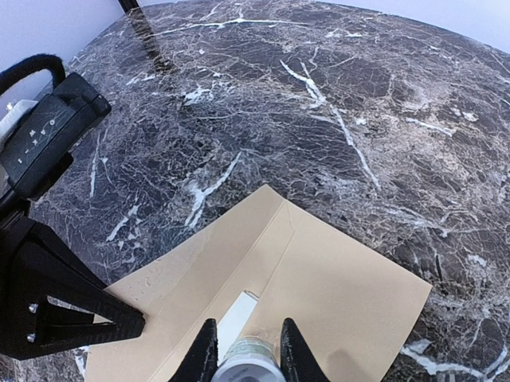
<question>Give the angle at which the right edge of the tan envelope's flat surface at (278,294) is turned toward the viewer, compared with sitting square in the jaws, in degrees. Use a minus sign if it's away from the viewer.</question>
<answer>10</answer>
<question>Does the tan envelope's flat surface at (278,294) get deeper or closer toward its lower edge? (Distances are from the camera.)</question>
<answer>closer</answer>
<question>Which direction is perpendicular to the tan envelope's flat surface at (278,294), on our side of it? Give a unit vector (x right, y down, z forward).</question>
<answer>(-0.17, -0.50, -0.85)</answer>
